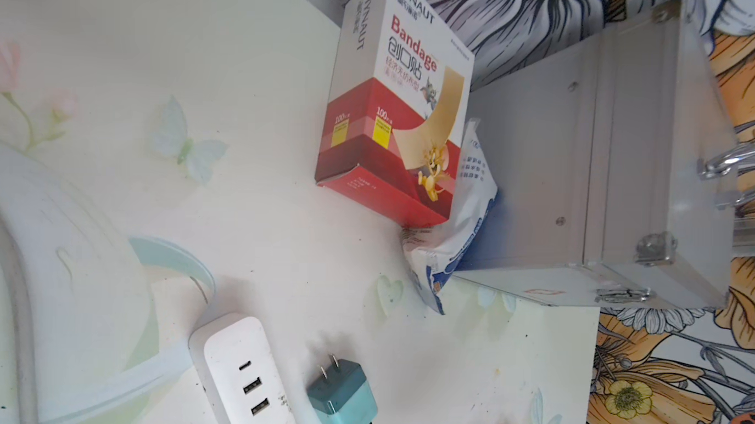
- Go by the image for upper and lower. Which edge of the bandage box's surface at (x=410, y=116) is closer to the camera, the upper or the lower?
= The lower edge.
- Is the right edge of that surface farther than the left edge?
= Yes.
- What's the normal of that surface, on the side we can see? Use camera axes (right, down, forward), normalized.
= x=0.72, y=-0.14, z=-0.68
